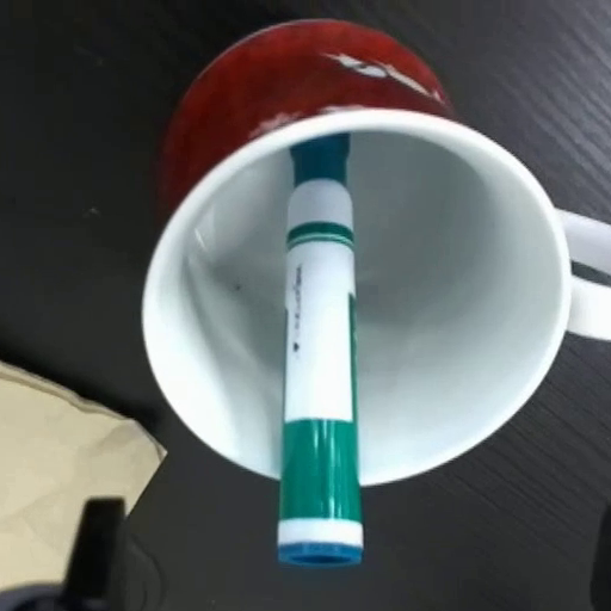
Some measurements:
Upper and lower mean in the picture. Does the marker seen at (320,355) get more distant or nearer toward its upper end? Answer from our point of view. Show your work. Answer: Ends: upper (323,136); lower (318,566)
Axis, lower to upper (right, down, forward): [0.01, -0.88, 0.48]
Result: More distant.
